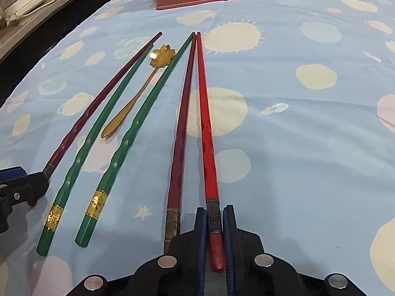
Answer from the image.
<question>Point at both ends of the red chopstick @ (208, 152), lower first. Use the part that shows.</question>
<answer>(219, 272) and (198, 32)</answer>
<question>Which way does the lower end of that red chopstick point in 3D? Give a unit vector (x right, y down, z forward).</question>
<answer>[0.04, 0.79, -0.61]</answer>
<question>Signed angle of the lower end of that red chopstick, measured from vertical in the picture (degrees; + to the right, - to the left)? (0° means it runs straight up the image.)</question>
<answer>5</answer>
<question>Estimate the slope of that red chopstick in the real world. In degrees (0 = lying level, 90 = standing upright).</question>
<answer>1 degree</answer>
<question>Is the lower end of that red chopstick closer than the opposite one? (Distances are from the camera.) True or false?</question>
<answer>true</answer>
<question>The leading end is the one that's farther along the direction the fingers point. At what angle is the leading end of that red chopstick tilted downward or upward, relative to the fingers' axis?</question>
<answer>up by 40 degrees</answer>
